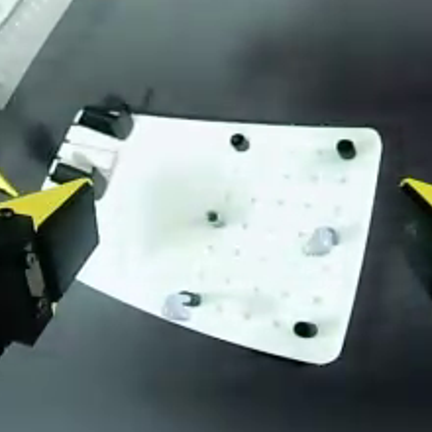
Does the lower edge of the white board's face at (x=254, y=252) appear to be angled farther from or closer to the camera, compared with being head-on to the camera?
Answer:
Closer to the camera
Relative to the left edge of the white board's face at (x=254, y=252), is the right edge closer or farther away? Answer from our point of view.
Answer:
Closer
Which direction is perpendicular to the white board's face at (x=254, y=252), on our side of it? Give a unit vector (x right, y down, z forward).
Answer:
(-0.45, -0.31, -0.84)
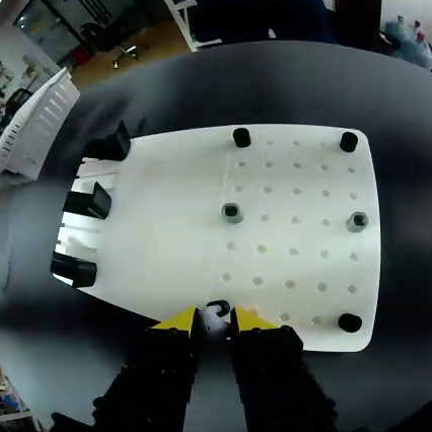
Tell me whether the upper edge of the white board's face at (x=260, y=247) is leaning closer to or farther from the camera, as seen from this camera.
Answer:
Farther from the camera
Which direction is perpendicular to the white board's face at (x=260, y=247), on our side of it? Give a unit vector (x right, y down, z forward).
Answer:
(-0.30, -0.31, -0.90)
